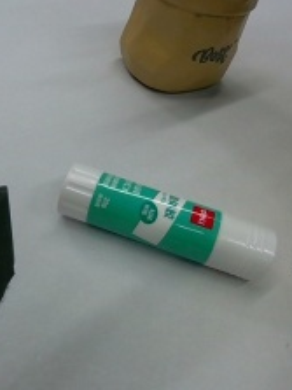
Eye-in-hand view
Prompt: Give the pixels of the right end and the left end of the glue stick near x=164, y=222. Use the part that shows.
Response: x=272, y=260 and x=63, y=186

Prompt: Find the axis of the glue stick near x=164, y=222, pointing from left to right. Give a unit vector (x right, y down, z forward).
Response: [0.94, 0.33, -0.02]

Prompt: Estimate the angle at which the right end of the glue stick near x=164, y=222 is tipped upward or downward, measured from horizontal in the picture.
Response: Down by 20°.

